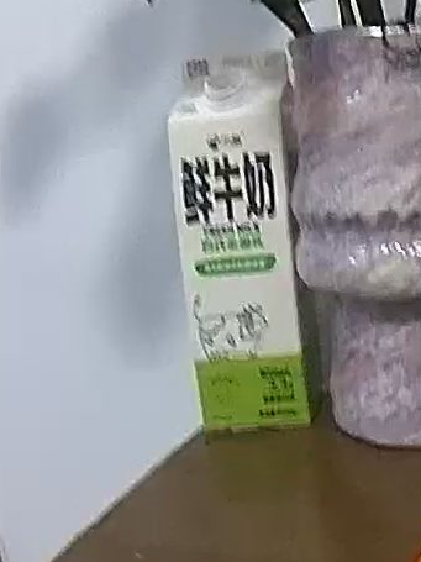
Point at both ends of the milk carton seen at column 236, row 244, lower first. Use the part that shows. column 254, row 430 and column 229, row 58
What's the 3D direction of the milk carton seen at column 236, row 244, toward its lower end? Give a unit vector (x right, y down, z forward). [0.10, 0.98, 0.19]
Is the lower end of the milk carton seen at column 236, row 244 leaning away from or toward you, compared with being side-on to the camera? Away
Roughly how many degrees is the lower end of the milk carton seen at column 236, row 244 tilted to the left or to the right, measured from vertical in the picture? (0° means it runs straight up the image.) 4° right
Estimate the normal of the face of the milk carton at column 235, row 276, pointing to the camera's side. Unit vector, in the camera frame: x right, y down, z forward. [-0.27, 0.22, -0.94]
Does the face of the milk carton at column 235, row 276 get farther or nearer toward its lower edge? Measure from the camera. Farther
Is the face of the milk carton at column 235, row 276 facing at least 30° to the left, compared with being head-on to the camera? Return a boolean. False
